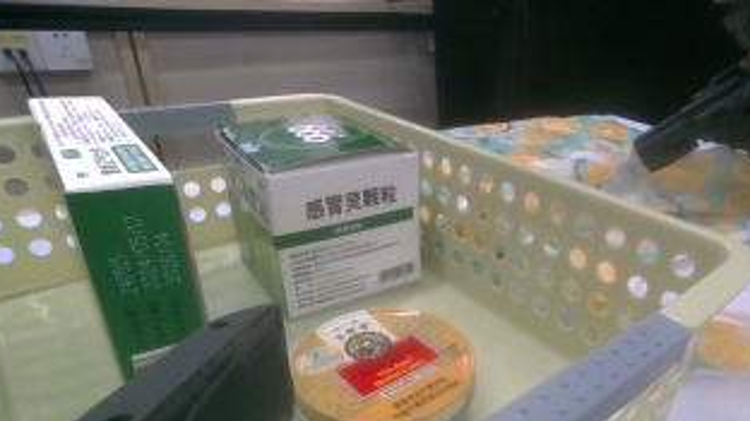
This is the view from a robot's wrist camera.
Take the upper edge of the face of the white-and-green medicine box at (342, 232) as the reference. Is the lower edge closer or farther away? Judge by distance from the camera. farther away
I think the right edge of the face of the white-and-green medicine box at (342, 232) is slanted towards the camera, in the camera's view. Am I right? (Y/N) N
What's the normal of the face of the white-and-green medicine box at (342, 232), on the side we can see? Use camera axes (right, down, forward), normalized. x=0.44, y=0.31, z=-0.84
